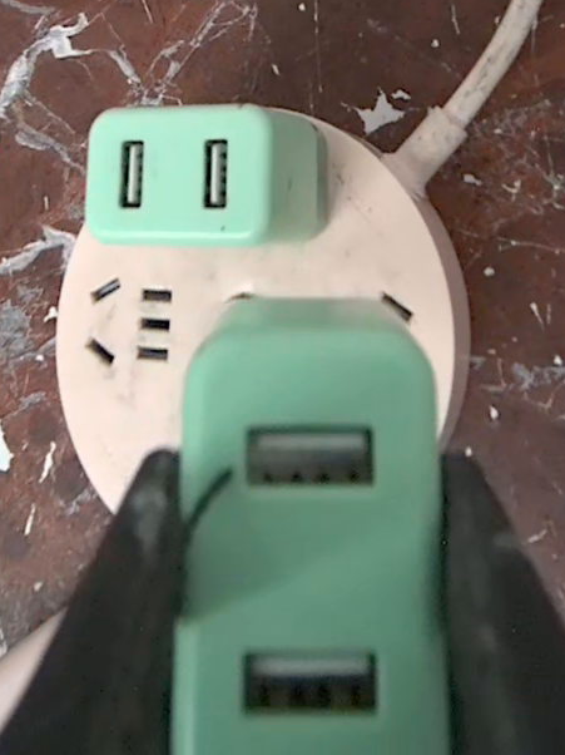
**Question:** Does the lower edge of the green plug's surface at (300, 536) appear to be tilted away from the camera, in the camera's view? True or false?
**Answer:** true

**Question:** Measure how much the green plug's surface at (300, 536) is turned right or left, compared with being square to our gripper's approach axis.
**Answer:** left by 2 degrees

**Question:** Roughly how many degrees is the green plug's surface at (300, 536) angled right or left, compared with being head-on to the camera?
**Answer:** left by 1 degree

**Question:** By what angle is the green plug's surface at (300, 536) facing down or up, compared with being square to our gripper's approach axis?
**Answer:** up by 40 degrees

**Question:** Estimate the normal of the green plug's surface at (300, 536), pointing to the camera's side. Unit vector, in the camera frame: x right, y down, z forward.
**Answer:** (-0.03, 0.15, -0.99)

